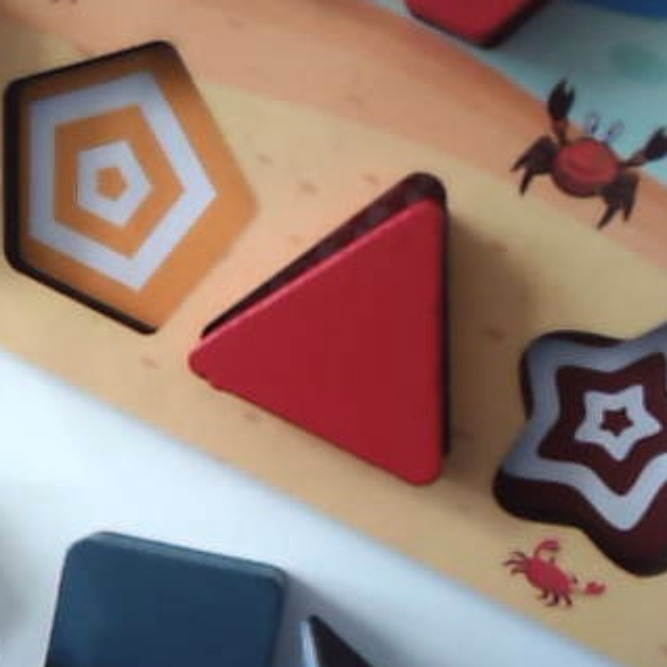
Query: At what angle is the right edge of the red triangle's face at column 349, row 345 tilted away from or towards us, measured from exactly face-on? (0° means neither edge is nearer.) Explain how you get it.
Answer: Normal (right, down, forward): x=-0.10, y=0.20, z=-0.97
Result: Towards us by 5°
